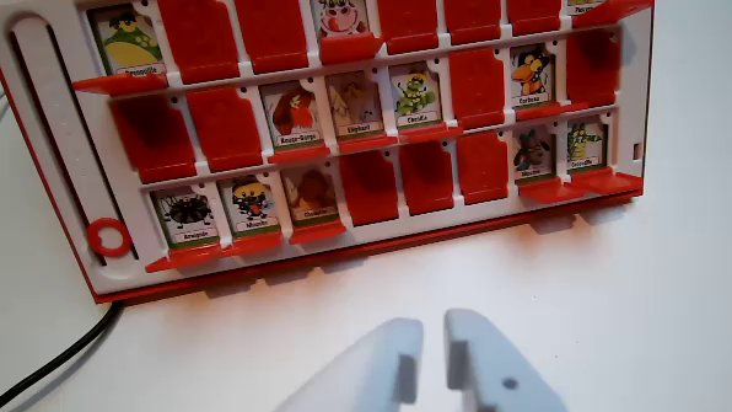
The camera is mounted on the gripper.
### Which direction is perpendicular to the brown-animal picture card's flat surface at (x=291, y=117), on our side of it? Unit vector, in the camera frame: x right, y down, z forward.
[0.11, 0.22, -0.97]

